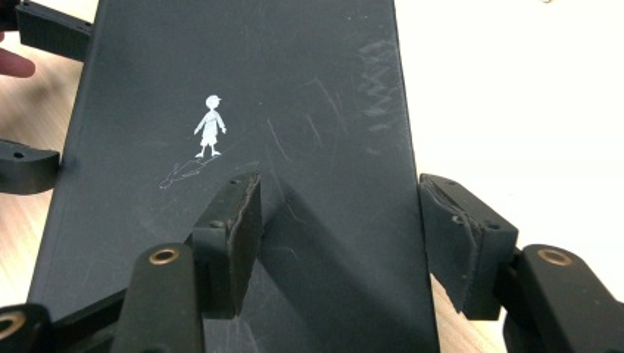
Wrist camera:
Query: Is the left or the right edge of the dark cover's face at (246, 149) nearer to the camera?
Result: right
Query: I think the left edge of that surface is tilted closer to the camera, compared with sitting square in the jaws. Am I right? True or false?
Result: false
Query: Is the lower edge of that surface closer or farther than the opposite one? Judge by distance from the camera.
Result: closer
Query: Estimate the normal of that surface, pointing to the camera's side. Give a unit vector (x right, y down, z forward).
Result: (-0.18, -0.29, -0.94)
